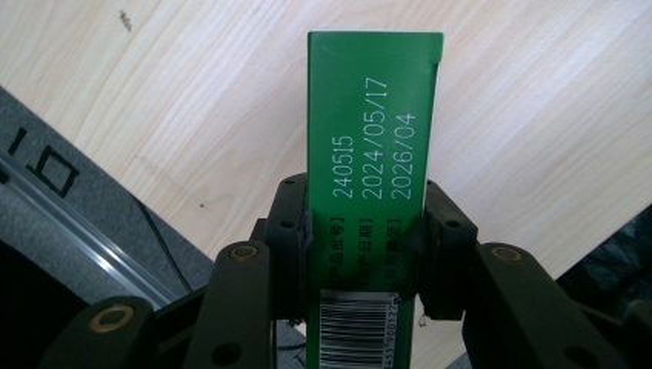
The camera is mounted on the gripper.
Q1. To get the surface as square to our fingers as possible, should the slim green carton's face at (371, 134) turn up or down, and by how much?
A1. turn it down by 3°

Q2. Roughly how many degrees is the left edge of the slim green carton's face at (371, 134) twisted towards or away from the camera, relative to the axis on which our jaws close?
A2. away by 3°

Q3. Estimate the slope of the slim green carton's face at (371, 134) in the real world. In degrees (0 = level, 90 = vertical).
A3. 4°

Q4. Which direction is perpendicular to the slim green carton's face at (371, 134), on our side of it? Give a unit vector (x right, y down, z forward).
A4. x=-0.05, y=0.25, z=-0.97

